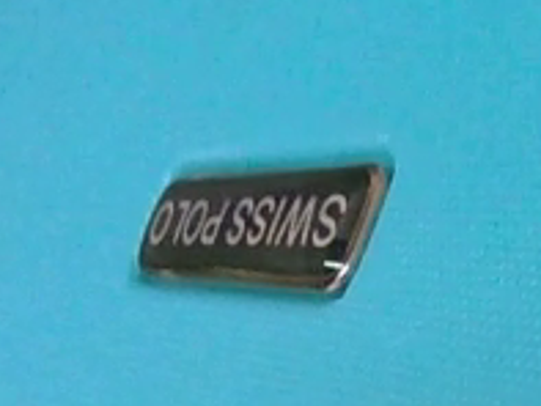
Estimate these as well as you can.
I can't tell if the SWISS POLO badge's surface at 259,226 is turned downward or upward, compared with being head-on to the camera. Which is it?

Upward

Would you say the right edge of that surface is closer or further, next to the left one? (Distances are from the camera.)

Closer

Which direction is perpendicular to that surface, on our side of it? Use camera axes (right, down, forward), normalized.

[-0.79, -0.44, -0.43]

